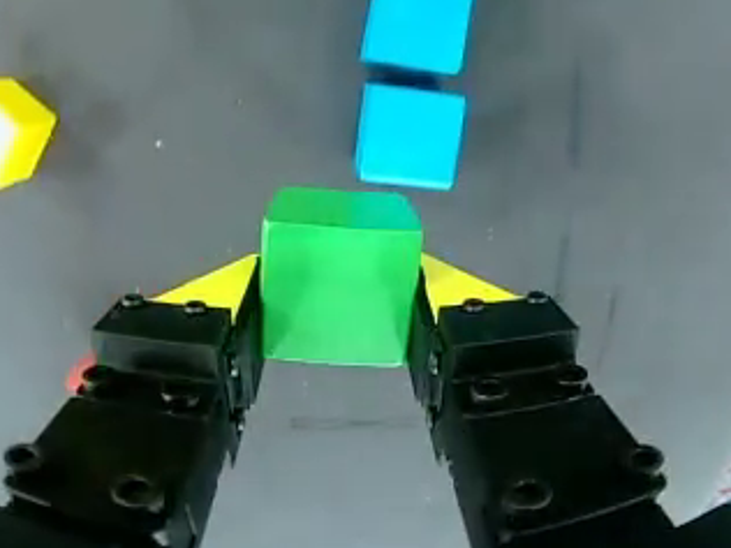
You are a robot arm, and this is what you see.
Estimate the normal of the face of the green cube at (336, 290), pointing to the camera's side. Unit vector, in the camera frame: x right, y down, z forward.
[0.02, 0.44, -0.90]
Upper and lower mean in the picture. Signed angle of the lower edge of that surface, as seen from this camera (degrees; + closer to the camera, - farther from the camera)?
-28
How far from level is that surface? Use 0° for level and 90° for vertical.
4°
